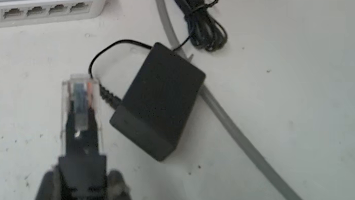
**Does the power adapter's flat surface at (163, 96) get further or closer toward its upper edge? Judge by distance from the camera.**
Further.

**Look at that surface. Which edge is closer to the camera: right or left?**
The left edge.

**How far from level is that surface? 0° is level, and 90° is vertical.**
1 deg.

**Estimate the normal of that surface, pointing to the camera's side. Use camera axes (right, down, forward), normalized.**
(0.37, -0.42, -0.83)

